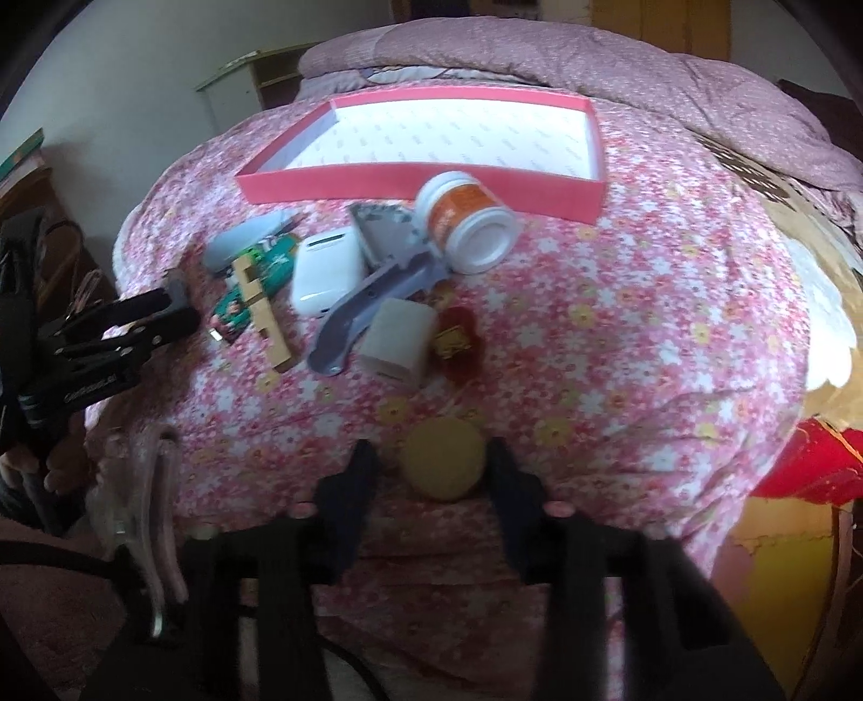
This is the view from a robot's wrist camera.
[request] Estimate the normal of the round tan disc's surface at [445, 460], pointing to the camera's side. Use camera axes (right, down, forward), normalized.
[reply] (-0.13, -0.48, -0.87)
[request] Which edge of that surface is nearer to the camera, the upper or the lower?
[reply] lower
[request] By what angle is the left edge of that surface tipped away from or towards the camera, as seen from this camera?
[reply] away by 5°
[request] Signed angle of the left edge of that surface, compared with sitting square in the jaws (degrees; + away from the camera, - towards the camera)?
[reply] 8
